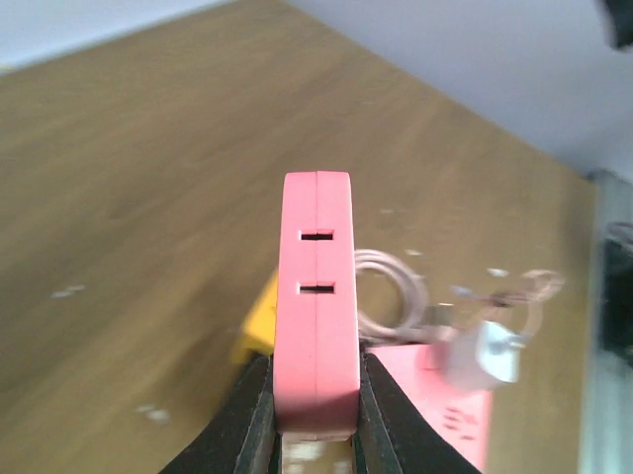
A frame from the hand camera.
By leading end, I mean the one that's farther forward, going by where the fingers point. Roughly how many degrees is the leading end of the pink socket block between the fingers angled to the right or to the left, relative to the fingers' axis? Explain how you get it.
Ends: upper x=315, y=172; lower x=313, y=440
Axis, lower to upper (right, down, forward): (0.01, -0.88, 0.47)
Fingers: (0.00, -0.42, 0.91)
Result: 1 degree to the right

